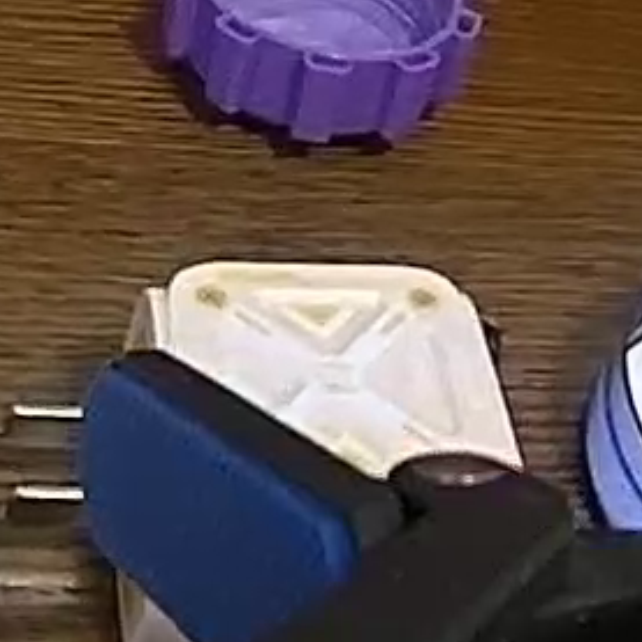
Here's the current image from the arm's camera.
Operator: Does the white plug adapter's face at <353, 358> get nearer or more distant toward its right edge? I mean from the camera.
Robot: More distant
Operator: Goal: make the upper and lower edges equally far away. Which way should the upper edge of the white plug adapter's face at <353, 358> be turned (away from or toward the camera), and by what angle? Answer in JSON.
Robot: {"turn": "toward", "degrees": 45}
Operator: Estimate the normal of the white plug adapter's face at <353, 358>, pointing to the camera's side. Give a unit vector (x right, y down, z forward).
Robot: x=0.25, y=-0.69, z=-0.68
